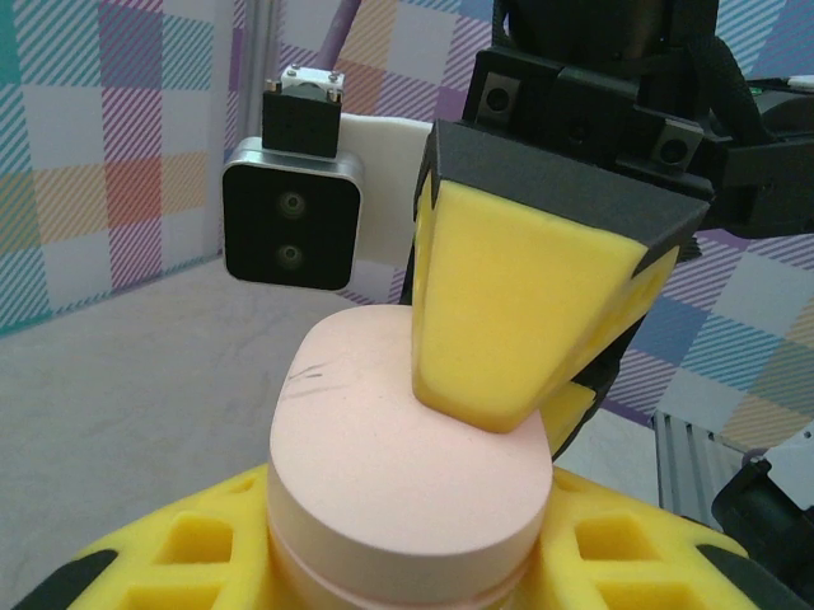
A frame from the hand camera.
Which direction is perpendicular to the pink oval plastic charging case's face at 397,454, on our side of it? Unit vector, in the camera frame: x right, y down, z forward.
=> [0.12, -0.86, -0.49]
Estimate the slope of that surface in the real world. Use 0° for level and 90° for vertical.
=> 7°.
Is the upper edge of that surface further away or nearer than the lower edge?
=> Further away.
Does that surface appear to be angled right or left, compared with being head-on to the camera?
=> Right.
